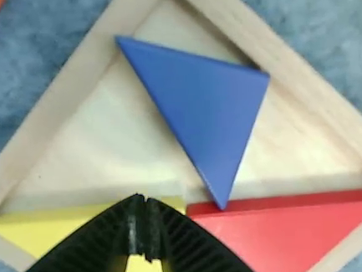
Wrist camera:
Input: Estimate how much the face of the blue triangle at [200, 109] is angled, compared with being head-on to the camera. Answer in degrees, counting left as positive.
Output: -6
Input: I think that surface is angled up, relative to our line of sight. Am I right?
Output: No
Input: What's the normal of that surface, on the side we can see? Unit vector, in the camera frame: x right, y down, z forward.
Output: (0.04, 0.30, -0.95)
